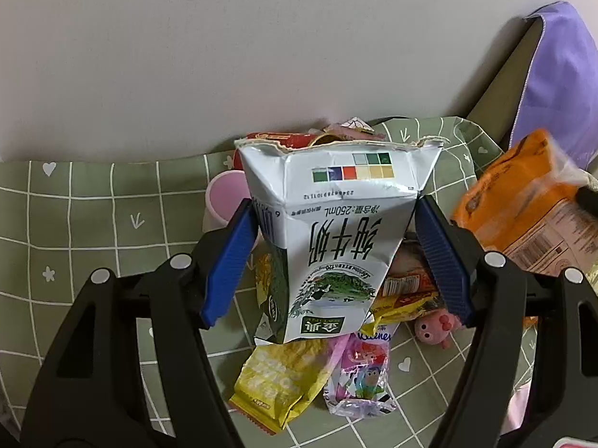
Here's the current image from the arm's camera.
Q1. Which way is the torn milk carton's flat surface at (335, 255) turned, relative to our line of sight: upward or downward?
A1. down

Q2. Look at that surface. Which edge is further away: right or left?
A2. right

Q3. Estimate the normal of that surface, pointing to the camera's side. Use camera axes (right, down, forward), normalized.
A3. (0.12, 0.68, -0.73)

